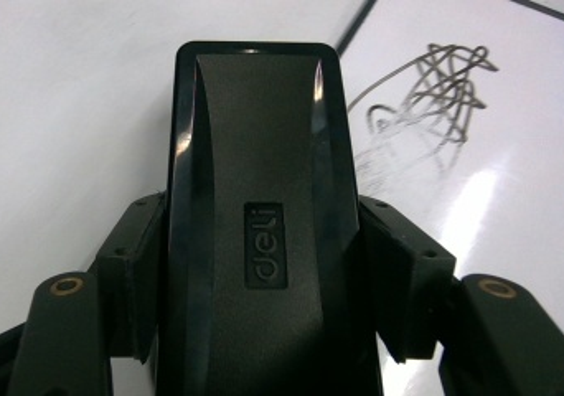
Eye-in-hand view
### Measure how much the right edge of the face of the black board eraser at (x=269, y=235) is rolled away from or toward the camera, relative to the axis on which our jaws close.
1° away from the camera.

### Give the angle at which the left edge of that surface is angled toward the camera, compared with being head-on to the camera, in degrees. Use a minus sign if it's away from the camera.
8

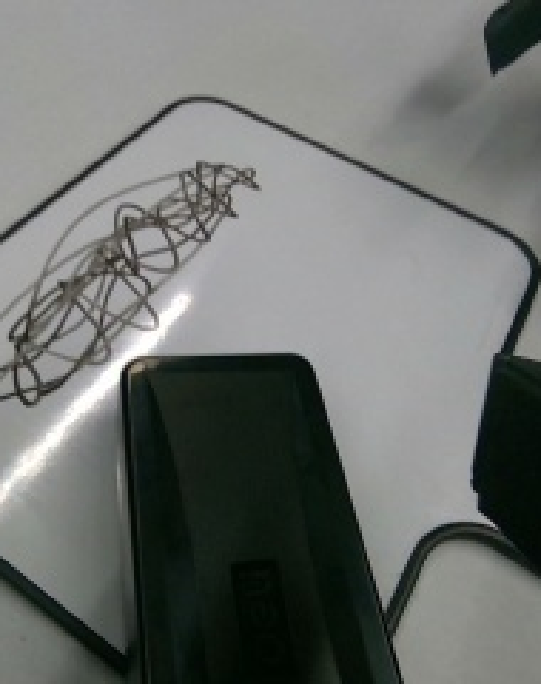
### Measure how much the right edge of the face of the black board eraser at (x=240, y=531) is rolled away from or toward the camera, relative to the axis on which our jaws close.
4° away from the camera.

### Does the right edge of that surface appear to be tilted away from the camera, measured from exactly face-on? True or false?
True.

